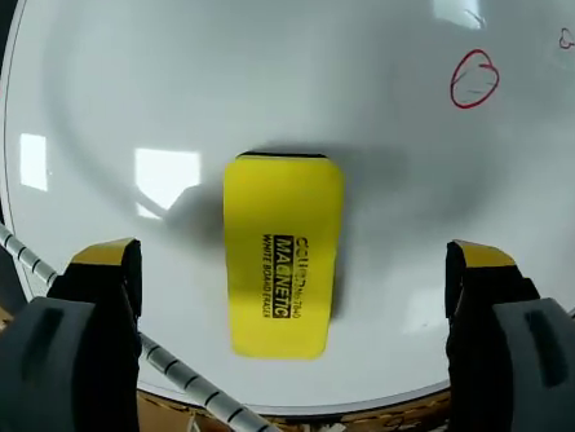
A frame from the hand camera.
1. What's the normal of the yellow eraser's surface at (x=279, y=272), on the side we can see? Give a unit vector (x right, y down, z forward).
[0.02, 0.30, -0.95]
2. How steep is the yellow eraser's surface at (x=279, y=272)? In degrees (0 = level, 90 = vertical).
1°
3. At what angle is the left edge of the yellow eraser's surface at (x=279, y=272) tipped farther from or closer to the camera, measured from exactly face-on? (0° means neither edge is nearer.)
0°
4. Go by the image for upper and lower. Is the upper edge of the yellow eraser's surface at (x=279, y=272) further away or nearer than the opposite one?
nearer
